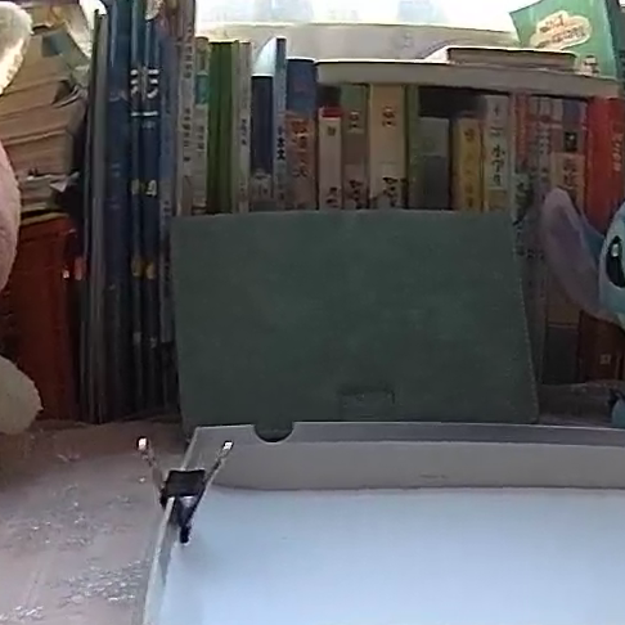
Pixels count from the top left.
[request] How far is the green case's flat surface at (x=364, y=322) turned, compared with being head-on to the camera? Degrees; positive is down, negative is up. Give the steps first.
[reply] Normal (right, down, forward): (0.13, -0.36, -0.92)
Result: -21
